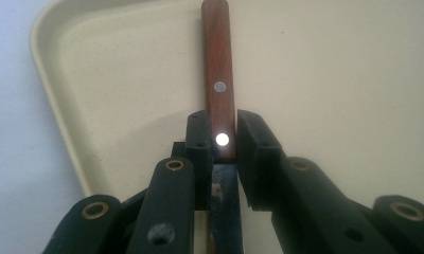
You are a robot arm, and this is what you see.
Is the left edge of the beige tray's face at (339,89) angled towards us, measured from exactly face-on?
yes

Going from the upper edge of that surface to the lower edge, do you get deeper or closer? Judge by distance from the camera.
closer

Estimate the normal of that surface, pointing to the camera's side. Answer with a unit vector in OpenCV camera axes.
(0.26, -0.37, -0.89)

